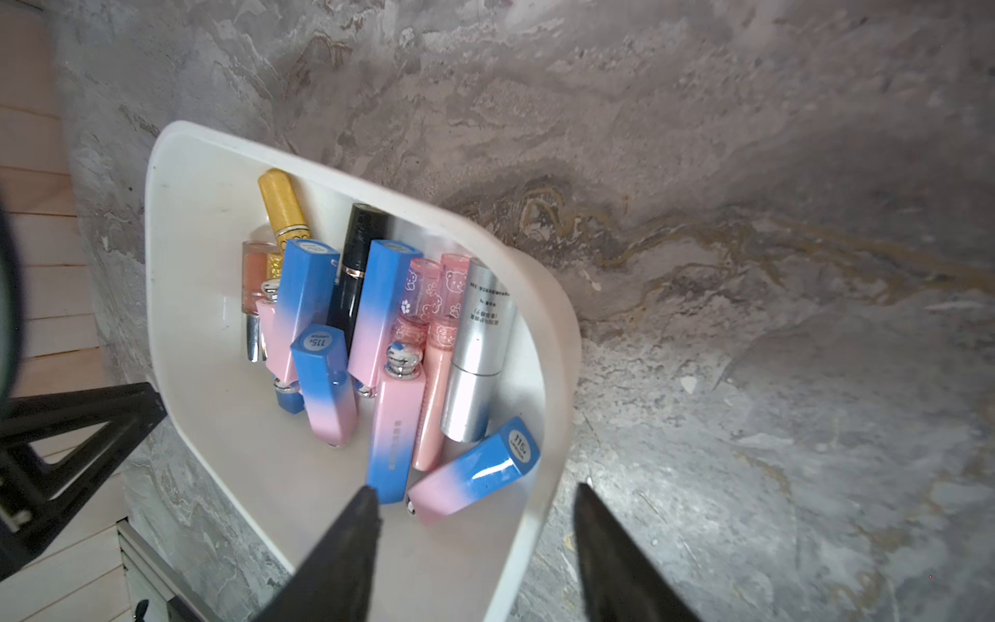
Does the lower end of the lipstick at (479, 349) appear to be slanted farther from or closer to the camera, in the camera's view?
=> Farther.
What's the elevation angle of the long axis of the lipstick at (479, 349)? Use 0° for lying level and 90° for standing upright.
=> 2 degrees.
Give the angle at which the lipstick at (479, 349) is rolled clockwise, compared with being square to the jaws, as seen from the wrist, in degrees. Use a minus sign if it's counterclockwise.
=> 10
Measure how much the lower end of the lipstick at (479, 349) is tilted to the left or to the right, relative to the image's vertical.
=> 10 degrees left.
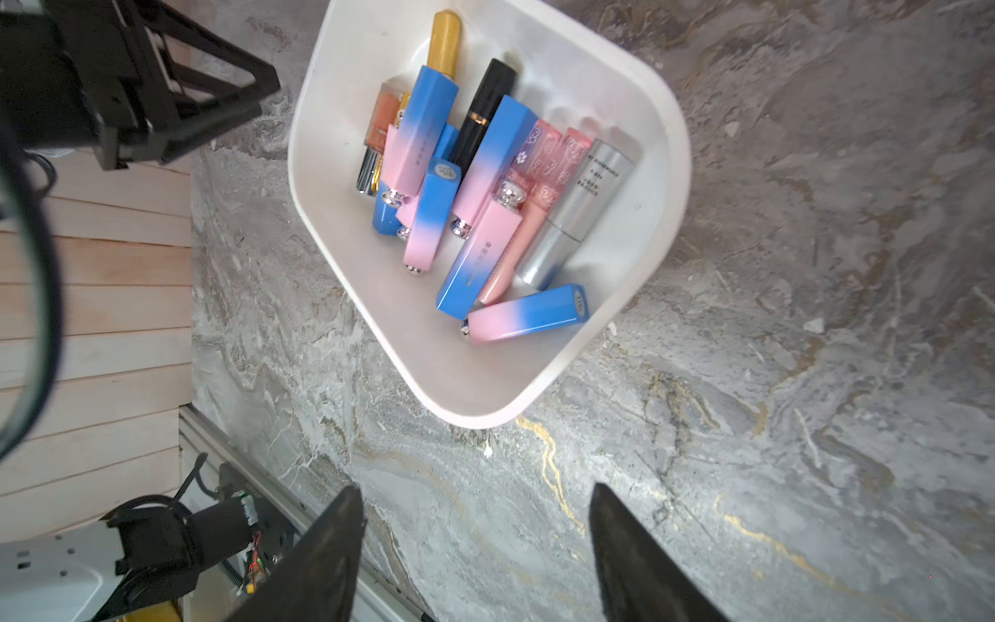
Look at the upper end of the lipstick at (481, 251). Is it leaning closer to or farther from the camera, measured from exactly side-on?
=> Closer.
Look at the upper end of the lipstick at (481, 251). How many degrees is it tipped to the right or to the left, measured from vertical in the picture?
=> 29 degrees right.
